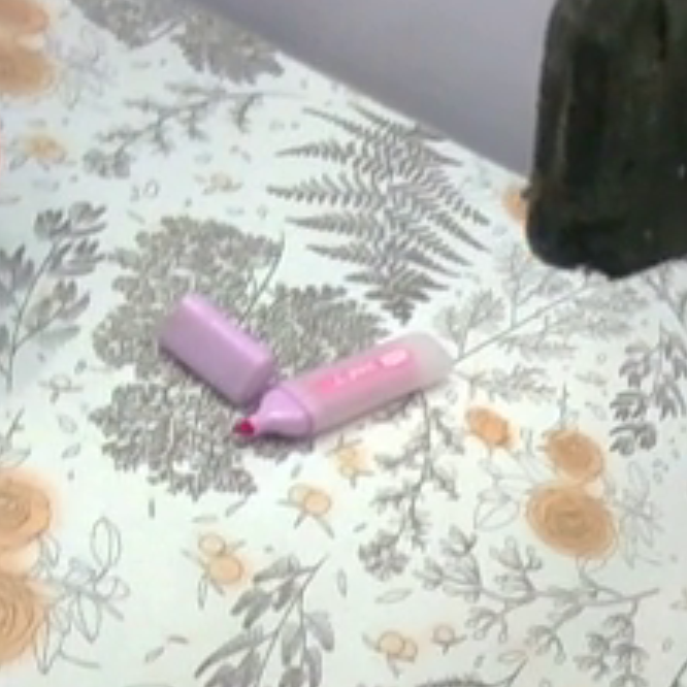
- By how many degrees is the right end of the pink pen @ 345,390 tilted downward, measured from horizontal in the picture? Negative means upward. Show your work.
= Ends: right 447,348; left 237,433
Result: -22
